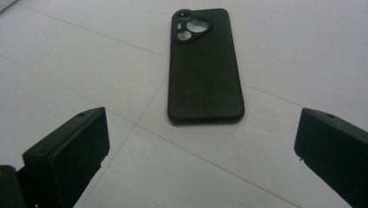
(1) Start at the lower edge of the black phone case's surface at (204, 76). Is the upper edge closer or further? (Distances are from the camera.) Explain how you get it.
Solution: Normal (right, down, forward): (-0.09, -0.43, -0.90)
Result: further
